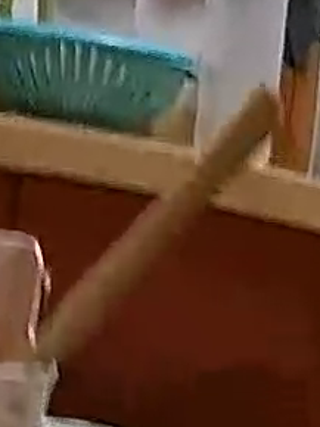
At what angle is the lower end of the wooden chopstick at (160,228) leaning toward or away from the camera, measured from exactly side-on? away from the camera by 7 deg
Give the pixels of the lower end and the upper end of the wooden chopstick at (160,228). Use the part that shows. (38,354) and (278,99)
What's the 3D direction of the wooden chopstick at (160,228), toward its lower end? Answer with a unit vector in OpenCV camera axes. [-0.69, 0.71, 0.10]
